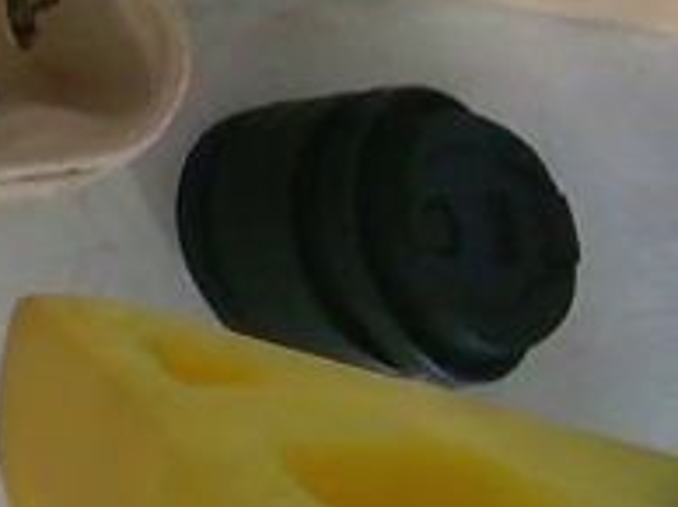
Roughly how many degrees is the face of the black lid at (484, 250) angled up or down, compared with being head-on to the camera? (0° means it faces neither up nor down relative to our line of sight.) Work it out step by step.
Normal (right, down, forward): x=0.76, y=-0.02, z=-0.65
Result: 3° up
